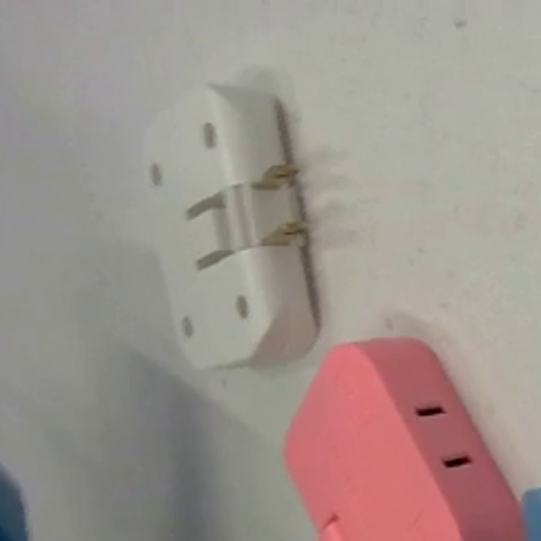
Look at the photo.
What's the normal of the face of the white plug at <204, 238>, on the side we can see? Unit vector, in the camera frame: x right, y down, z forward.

x=-0.88, y=0.05, z=-0.47

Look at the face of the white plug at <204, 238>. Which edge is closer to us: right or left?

right

